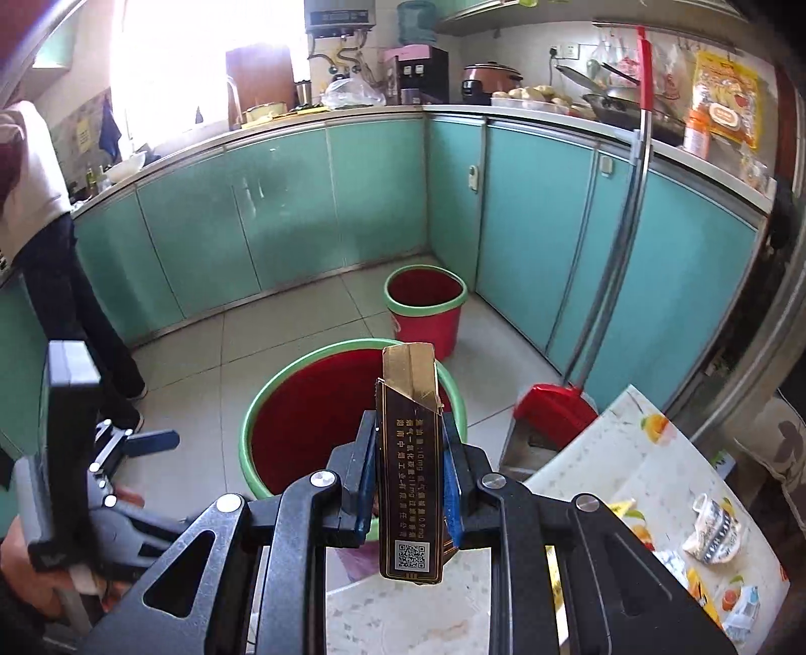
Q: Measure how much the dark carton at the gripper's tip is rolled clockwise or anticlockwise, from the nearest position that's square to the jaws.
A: 1 degree anticlockwise
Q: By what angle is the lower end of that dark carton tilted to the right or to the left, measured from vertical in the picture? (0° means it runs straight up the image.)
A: 1 degree to the right
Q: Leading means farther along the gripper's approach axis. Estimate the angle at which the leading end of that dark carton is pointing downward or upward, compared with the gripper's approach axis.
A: 47 degrees upward
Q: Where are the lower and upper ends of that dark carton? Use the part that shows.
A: (x=413, y=585) and (x=407, y=343)
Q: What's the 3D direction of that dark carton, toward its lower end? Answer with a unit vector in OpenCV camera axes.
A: (0.02, 0.86, -0.51)
